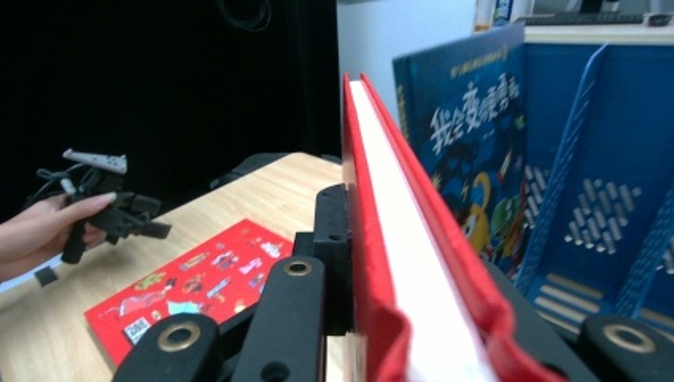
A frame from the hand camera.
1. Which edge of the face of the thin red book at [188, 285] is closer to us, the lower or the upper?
the lower edge
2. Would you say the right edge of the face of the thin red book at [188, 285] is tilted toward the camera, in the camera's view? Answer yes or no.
yes
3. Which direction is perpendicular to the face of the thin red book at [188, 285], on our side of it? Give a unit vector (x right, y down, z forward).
x=-0.11, y=-0.87, z=-0.49
